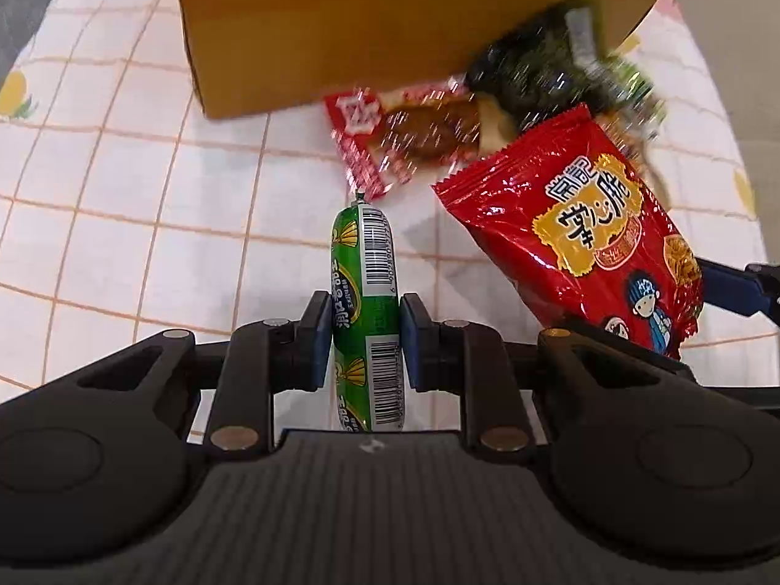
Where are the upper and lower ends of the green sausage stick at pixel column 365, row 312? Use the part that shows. column 357, row 192 and column 374, row 432
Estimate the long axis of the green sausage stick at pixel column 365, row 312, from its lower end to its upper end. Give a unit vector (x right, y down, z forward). x=-0.08, y=-0.98, z=0.19
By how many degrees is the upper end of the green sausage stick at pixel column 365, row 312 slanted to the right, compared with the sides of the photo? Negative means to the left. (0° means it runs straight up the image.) -4
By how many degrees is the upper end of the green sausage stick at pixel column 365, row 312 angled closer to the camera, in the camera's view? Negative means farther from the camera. -9
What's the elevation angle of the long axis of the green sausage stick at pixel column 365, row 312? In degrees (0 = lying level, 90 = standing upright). 0°
